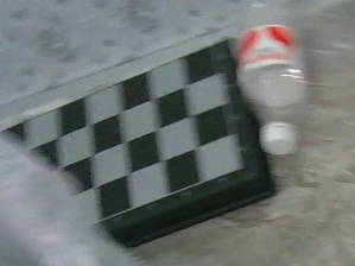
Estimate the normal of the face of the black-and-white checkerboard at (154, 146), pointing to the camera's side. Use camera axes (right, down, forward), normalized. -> x=-0.53, y=-0.49, z=-0.69
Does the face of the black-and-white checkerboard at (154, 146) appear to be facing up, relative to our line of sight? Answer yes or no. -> Yes.
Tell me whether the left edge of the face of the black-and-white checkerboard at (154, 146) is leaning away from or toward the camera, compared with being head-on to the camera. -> Away.
